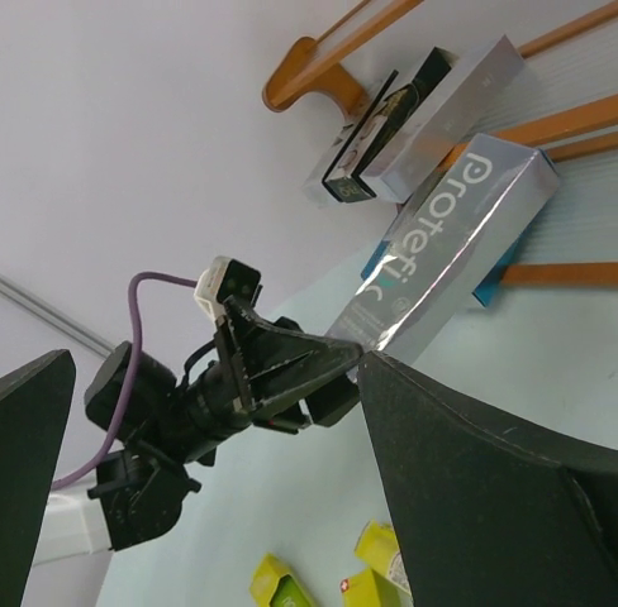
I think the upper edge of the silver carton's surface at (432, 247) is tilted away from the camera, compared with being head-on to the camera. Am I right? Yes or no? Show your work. Normal (right, down, forward): x=-0.58, y=-0.27, z=-0.76
Result: Yes
